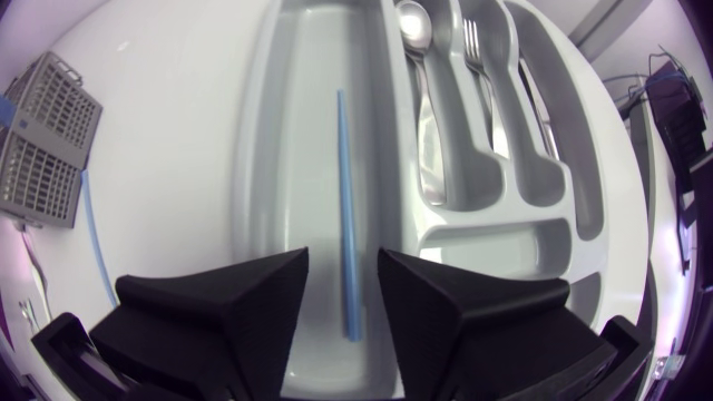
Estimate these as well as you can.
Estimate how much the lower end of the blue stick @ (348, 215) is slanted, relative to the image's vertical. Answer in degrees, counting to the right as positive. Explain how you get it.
Ends: lower (355, 341); upper (340, 89)
Result: 3
